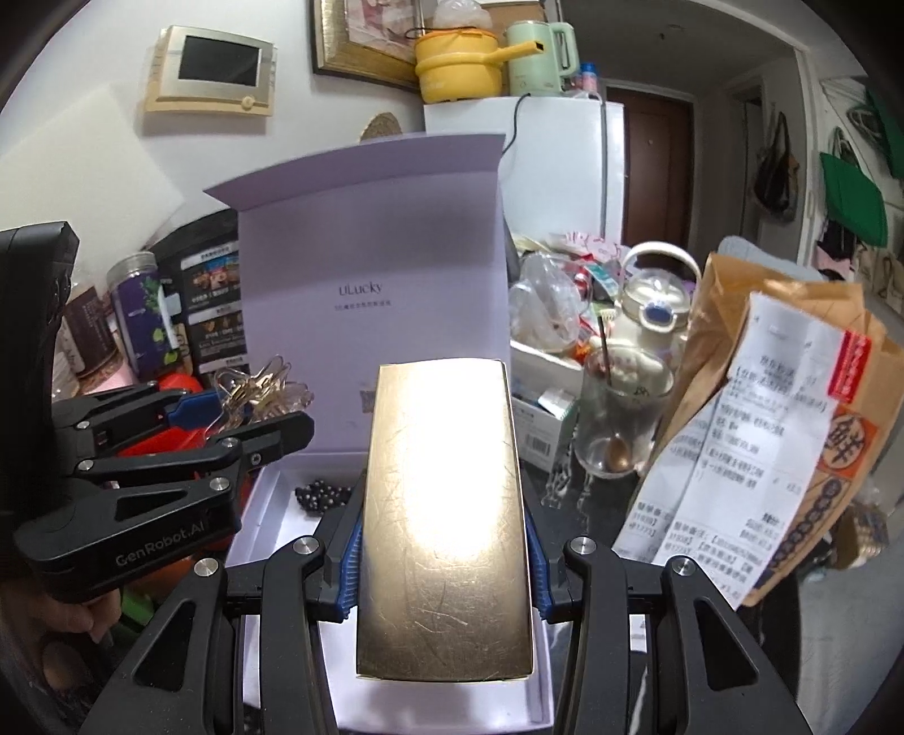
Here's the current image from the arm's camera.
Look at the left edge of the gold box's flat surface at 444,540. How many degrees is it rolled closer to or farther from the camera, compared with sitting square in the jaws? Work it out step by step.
Normal (right, down, forward): [-0.04, -0.63, -0.77]
Line between the fingertips: [1.00, 0.00, 0.02]
Result: farther by 4°
